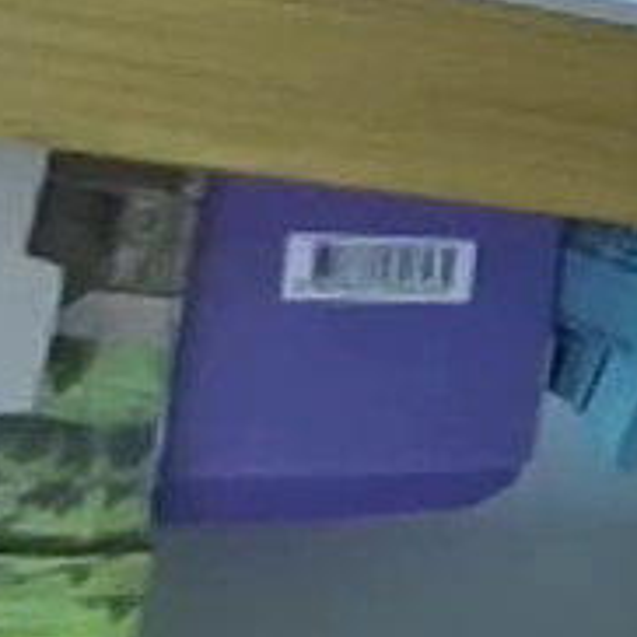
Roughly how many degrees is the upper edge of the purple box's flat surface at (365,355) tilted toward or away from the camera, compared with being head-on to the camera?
8 degrees toward

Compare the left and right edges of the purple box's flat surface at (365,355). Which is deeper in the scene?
right

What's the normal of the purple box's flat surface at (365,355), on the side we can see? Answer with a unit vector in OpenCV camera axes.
[0.40, 0.11, -0.91]

